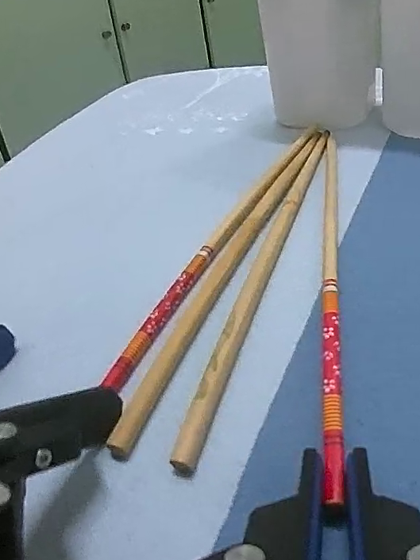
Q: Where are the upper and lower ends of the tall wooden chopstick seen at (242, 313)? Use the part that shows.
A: (314, 156) and (178, 473)
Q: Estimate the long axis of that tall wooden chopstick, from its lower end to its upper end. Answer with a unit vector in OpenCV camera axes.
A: [0.34, -0.63, 0.70]
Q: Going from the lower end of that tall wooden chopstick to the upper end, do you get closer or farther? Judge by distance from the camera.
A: farther
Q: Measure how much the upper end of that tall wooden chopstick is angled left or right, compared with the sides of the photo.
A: 23° right
